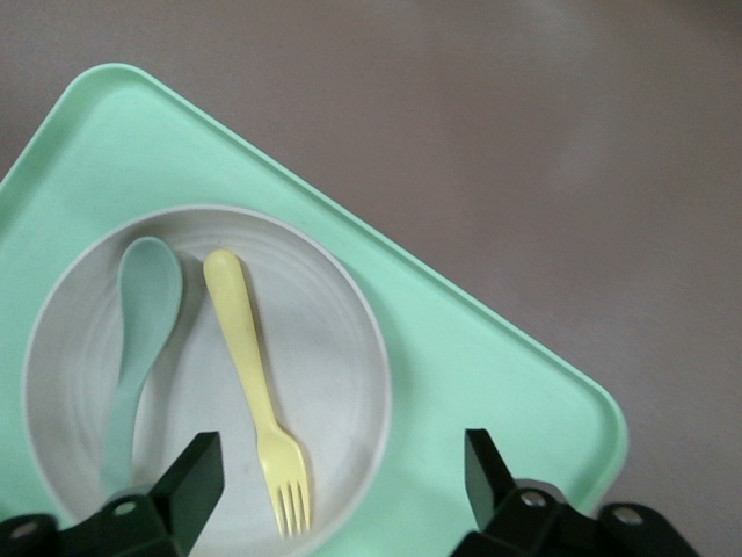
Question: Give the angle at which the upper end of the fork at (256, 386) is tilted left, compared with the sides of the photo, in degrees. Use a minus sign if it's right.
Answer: 17

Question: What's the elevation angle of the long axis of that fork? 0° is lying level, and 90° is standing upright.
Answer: 2°

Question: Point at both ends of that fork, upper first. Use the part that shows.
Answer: (215, 250) and (301, 533)

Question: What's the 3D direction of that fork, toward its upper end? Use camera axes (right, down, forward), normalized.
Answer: (-0.29, -0.96, 0.02)

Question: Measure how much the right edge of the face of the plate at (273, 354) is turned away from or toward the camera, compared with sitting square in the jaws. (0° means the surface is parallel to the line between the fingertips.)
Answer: 0°

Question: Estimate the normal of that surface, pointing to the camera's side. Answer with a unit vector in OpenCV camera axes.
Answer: (-0.01, -0.02, -1.00)

